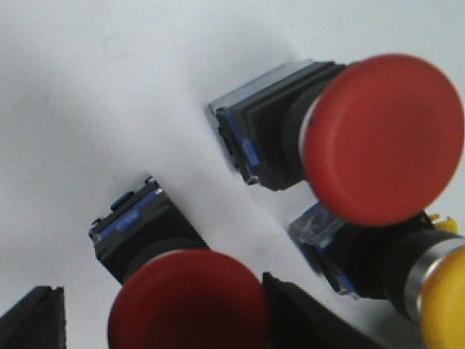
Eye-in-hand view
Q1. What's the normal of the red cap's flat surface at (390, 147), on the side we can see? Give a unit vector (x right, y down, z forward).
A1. x=0.31, y=0.16, z=-0.94

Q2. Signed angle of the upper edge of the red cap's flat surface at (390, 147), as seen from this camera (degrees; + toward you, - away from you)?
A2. 9

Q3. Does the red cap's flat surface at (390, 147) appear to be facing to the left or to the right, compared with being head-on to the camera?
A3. To the right.

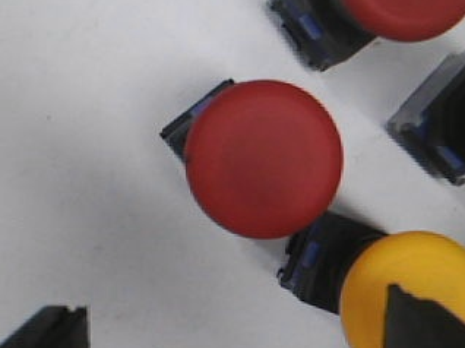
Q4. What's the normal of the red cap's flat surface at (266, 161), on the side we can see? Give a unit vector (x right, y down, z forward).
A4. x=0.13, y=0.05, z=-0.99

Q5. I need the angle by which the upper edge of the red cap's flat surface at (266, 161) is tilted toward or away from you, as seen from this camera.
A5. 2° toward me.

